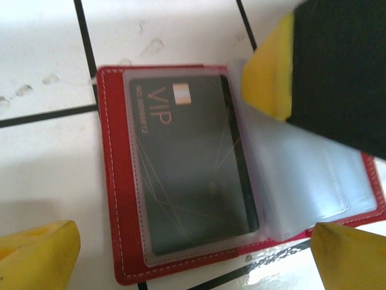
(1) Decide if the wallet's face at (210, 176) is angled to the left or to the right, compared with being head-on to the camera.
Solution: right
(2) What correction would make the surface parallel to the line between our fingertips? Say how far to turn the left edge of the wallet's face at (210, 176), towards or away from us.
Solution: turn it away from us by 12 deg
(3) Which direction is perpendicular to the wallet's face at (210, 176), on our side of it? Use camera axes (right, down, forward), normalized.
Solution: (0.20, -0.21, -0.96)
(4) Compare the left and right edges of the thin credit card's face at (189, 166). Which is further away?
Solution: right
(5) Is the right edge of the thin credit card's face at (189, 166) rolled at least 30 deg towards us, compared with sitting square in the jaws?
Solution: nope
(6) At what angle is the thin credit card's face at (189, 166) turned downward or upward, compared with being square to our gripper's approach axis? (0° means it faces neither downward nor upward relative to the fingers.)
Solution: up by 39 deg
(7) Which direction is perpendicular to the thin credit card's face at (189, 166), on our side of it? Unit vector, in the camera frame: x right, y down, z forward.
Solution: (0.24, -0.22, -0.95)
